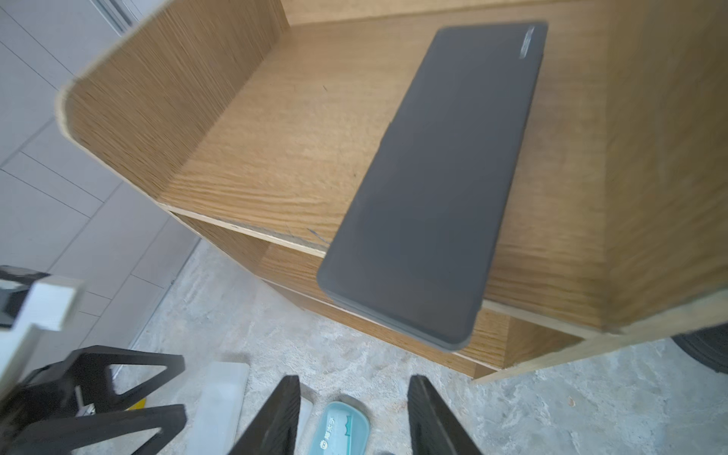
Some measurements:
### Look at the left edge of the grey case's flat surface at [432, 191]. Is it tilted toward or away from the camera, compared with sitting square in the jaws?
away

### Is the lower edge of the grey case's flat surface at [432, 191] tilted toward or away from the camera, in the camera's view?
toward

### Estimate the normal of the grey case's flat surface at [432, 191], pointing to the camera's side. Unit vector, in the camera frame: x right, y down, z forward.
[-0.24, -0.50, -0.84]

